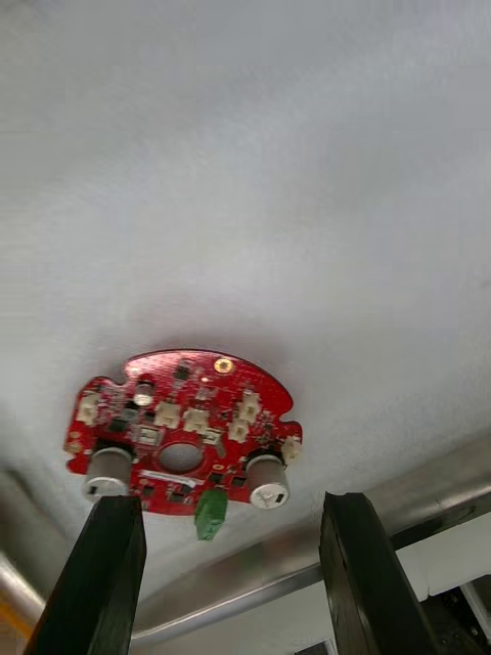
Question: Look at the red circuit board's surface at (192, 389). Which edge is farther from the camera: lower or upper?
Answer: The lower edge

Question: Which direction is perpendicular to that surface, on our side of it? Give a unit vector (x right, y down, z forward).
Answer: (0.10, 0.49, -0.87)

